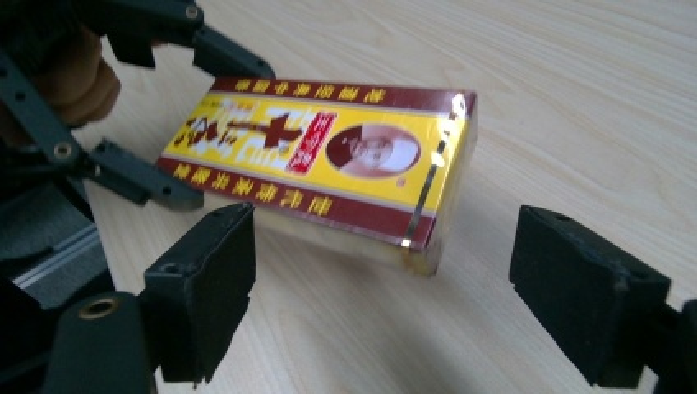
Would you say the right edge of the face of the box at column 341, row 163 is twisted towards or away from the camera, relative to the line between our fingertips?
Towards
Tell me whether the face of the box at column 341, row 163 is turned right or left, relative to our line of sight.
Left
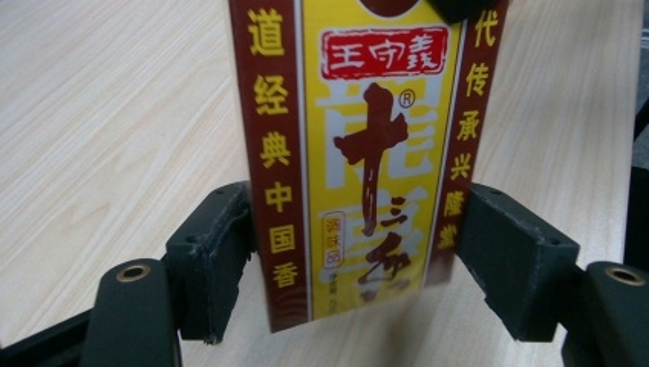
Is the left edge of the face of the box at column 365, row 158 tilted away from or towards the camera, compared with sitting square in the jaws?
Towards
